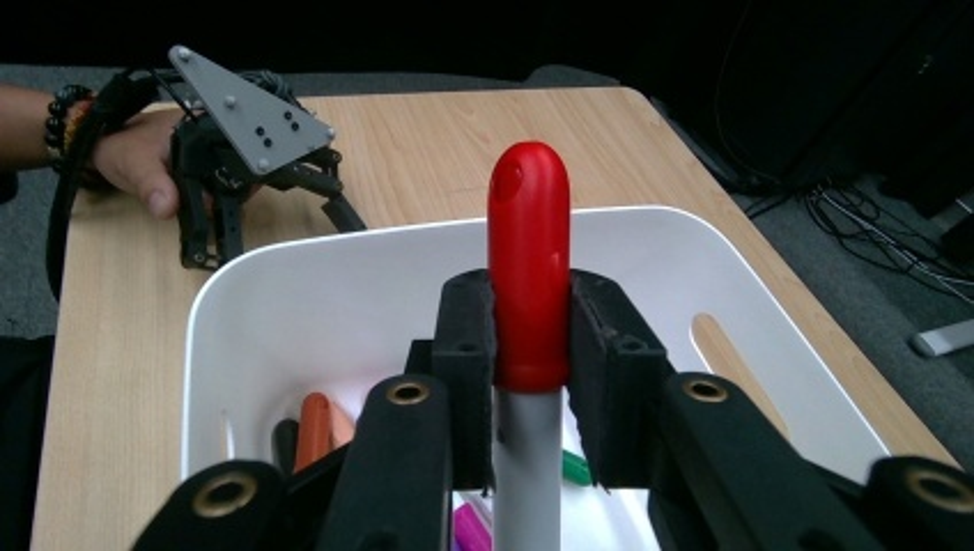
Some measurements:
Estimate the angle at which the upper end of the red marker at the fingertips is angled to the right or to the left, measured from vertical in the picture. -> to the left by 1°
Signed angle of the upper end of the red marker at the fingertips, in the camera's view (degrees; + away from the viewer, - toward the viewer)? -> -4
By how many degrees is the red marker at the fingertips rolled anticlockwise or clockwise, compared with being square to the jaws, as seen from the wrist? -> anticlockwise by 2°
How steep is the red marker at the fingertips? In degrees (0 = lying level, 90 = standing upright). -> 40°
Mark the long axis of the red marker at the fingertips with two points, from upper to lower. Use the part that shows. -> <528, 143> and <532, 391>
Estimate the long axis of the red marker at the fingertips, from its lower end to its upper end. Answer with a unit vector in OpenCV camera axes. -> [-0.03, -1.00, -0.07]
